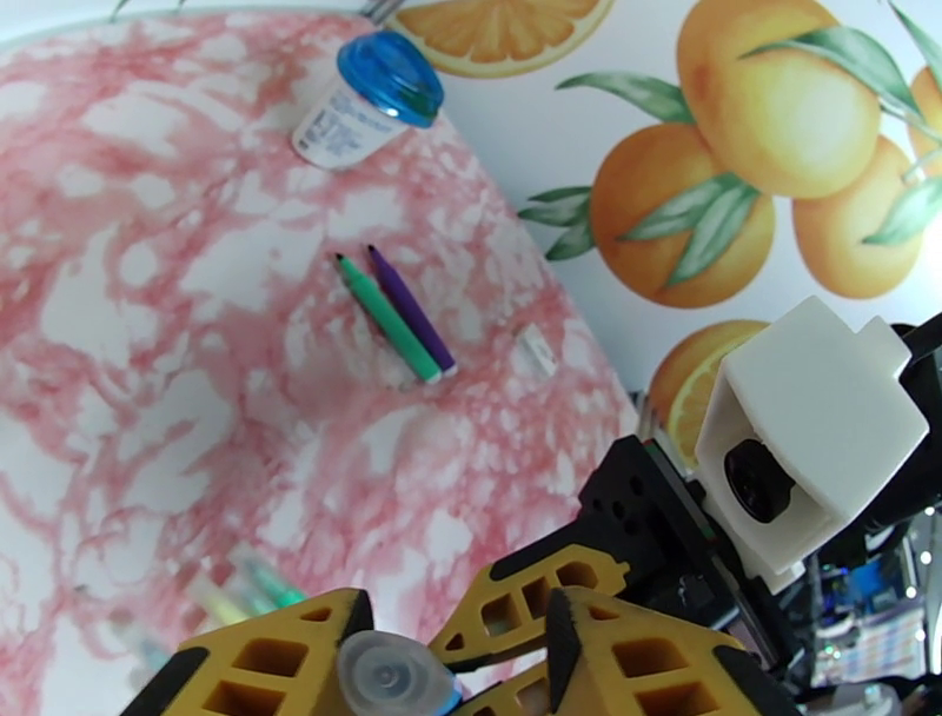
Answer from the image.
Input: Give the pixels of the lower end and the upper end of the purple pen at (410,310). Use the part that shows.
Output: (453,374) and (367,247)
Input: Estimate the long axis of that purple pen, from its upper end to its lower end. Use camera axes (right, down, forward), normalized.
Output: x=0.56, y=0.83, z=0.09
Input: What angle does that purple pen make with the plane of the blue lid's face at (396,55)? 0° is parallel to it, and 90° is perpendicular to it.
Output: 8°
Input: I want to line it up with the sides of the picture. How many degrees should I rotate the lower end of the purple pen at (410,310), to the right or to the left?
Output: Turn it 34° to the left
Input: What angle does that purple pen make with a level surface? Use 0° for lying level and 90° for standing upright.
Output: 4°
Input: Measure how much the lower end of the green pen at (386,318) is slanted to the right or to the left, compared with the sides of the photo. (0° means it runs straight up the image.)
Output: 38° to the right
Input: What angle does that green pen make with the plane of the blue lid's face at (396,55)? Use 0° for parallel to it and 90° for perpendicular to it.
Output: 2°
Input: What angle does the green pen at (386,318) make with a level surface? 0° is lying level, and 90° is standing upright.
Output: 1°
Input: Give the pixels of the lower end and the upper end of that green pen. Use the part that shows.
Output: (436,382) and (336,254)
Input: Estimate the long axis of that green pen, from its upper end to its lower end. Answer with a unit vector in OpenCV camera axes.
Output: x=0.58, y=0.77, z=0.25
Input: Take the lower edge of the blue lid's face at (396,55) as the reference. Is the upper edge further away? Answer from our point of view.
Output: Yes
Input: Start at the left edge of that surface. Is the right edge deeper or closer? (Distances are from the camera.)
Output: Deeper
